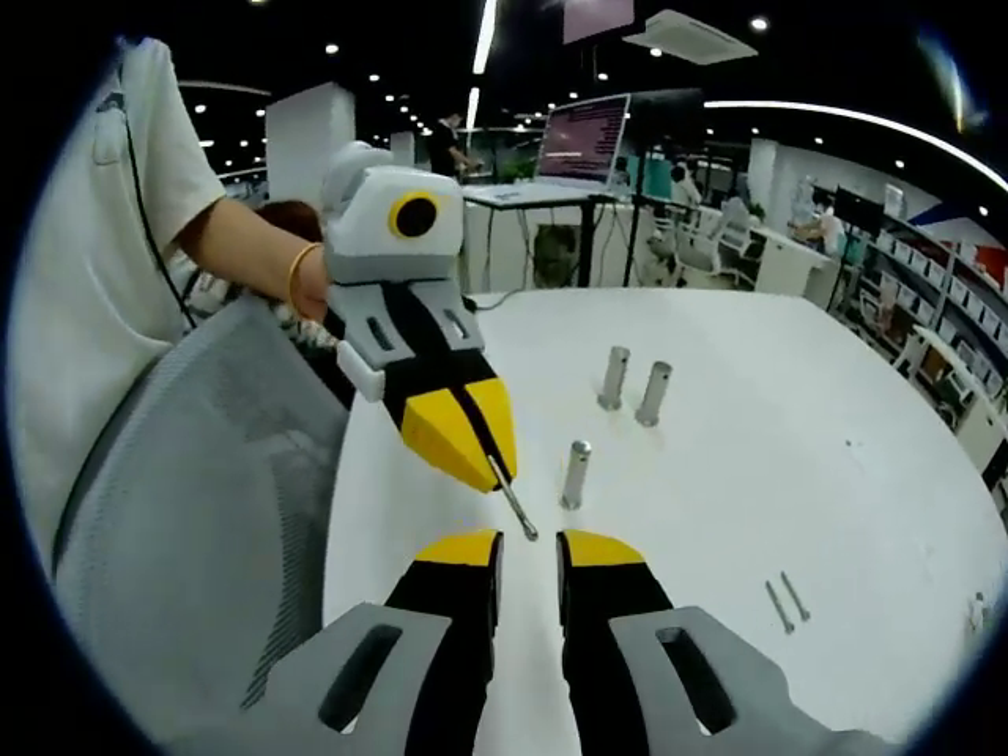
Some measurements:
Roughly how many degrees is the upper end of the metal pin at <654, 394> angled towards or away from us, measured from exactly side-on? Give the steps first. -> Ends: upper <664, 362>; lower <644, 425>
Axis, lower to upper (right, down, forward): (0.00, -0.82, -0.57)
Result: 34° towards us
